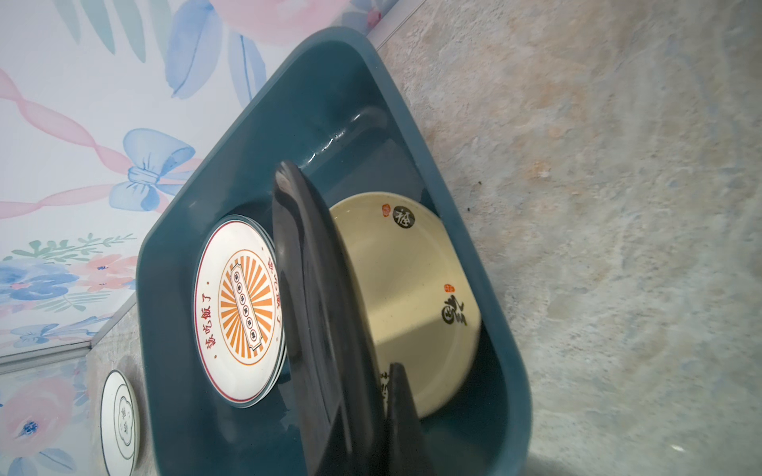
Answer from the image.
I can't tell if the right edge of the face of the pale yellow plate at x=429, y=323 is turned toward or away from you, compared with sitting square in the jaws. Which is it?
toward me
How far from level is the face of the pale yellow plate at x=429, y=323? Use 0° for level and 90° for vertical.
6 deg
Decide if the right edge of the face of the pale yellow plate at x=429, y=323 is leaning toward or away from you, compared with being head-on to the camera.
toward me
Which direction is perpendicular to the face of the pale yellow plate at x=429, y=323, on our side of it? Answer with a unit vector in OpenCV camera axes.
x=-0.57, y=-0.06, z=-0.82
